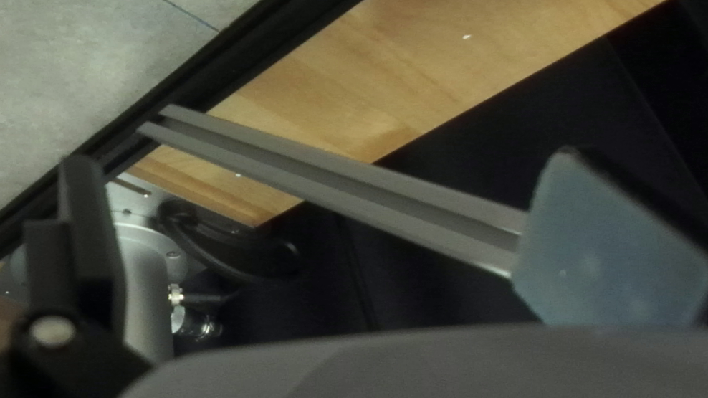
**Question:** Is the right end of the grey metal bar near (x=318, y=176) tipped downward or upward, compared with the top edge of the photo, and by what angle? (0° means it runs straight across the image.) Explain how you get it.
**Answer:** Ends: right (x=521, y=249); left (x=145, y=114)
Result: 20 degrees down

